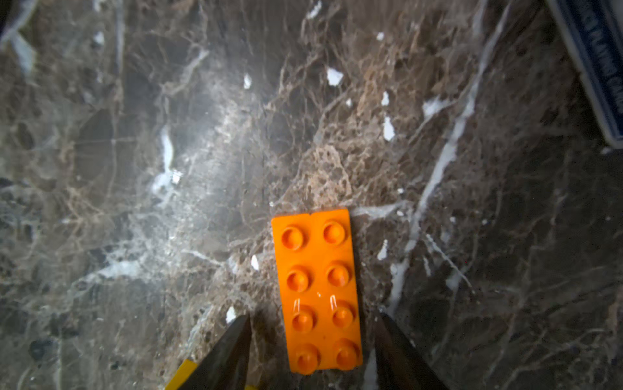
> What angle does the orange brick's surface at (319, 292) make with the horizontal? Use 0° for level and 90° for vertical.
2 degrees
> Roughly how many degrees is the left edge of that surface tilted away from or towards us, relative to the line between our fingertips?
towards by 1 degree
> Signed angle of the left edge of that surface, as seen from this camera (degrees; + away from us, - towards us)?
-4
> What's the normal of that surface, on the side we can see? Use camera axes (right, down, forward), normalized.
(0.03, 0.07, -1.00)
